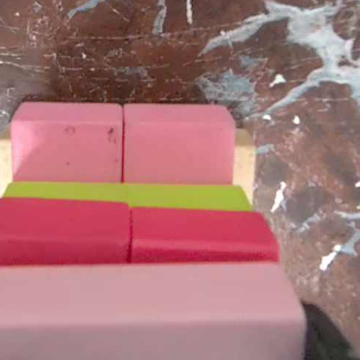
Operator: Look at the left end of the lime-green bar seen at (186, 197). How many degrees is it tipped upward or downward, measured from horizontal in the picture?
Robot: 1 deg upward.
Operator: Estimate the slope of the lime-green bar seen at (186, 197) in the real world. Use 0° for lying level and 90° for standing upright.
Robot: 2 deg.
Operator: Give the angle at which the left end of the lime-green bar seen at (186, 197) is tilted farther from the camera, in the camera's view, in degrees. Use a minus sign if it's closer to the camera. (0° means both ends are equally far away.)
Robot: -10
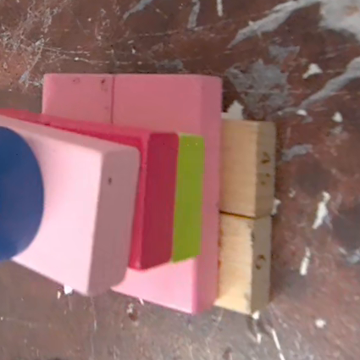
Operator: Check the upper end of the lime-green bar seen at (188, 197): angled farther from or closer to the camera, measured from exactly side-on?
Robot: Closer to the camera.
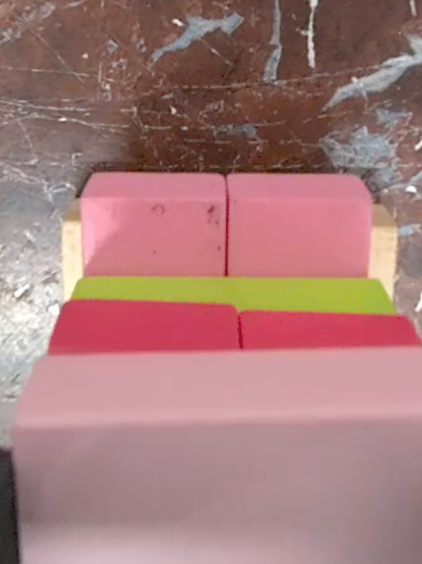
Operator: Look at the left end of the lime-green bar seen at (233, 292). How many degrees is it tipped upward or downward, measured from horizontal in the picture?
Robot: 2 deg upward.
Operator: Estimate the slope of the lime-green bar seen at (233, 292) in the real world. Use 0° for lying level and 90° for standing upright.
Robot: 7 deg.
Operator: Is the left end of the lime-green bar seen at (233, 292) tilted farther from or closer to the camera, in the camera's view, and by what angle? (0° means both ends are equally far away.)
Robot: 4 deg farther from the camera.
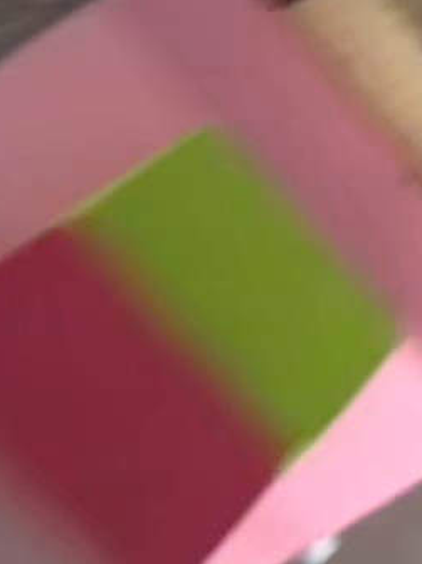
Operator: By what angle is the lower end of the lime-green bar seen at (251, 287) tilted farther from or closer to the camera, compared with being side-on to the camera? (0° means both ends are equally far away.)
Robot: 7 deg farther from the camera.
